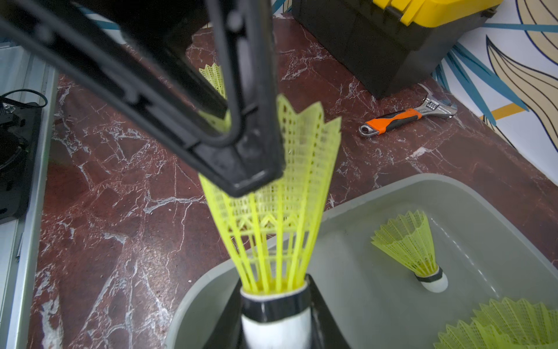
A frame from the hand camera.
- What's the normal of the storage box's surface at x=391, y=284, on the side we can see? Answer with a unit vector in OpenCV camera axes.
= (0.04, -0.46, -0.89)
